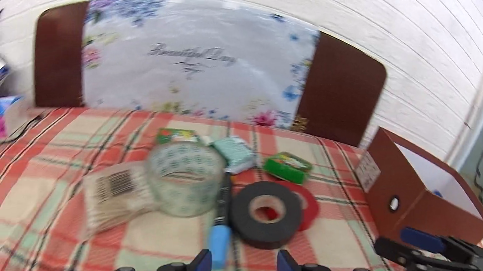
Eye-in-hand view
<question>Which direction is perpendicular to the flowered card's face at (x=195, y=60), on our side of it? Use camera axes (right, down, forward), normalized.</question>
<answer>(0.11, 0.41, -0.91)</answer>
